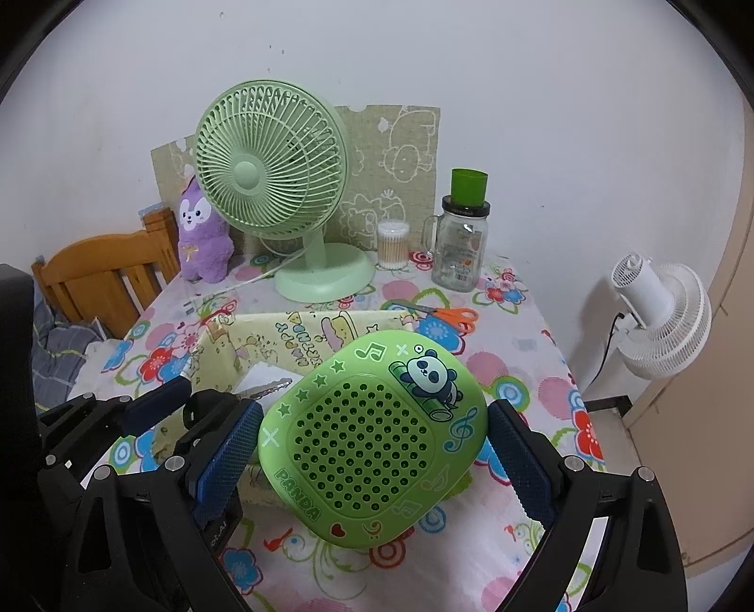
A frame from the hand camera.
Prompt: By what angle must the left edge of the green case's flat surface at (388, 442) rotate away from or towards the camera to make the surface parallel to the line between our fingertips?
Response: 0 degrees.

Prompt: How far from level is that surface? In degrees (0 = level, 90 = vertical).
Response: 17 degrees.

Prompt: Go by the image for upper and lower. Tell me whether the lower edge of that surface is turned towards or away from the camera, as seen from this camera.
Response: Towards the camera.

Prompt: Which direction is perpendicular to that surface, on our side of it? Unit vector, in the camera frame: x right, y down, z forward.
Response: [0.01, -0.57, -0.82]

